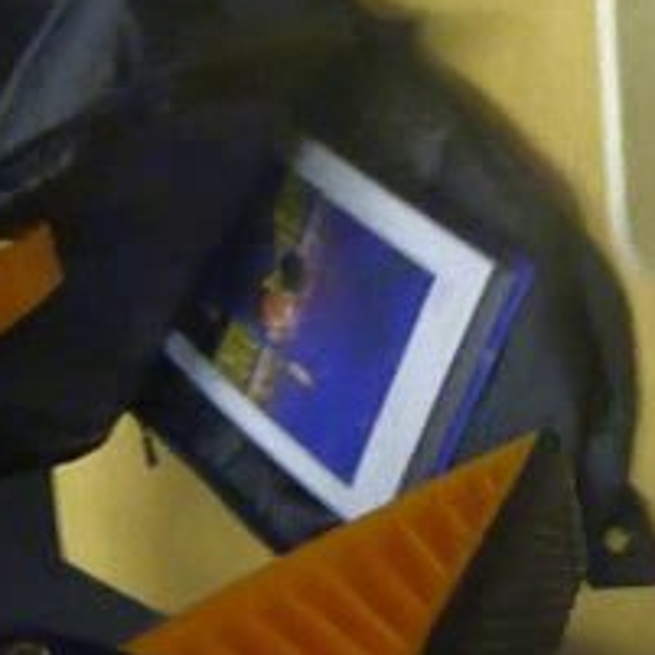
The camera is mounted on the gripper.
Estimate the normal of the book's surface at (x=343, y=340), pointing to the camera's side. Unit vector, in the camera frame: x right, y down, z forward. (-0.73, 0.14, -0.67)
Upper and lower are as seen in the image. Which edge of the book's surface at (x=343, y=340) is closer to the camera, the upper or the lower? Upper.
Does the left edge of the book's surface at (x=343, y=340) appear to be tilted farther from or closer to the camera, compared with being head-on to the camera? Farther.
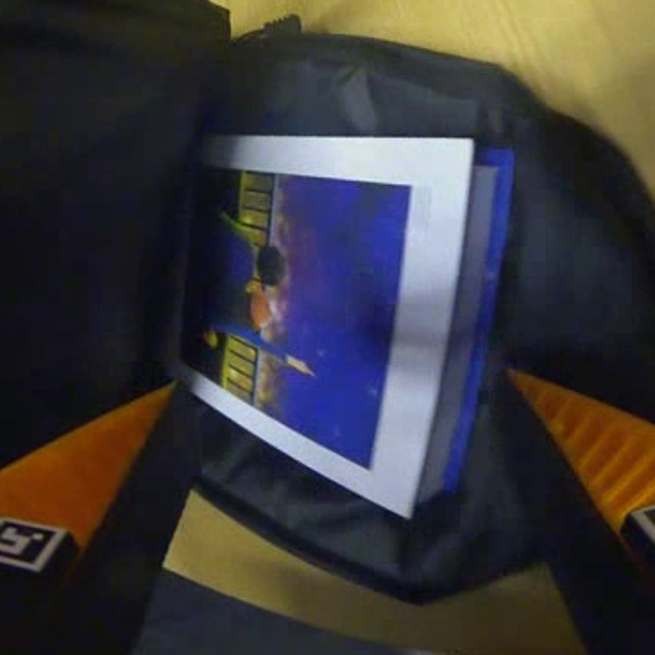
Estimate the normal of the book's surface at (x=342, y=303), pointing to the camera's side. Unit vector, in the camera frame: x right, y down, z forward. (-0.69, 0.19, -0.69)
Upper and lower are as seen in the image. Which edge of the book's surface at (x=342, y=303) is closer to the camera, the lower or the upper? Upper.
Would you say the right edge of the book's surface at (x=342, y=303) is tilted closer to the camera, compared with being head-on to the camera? Yes.
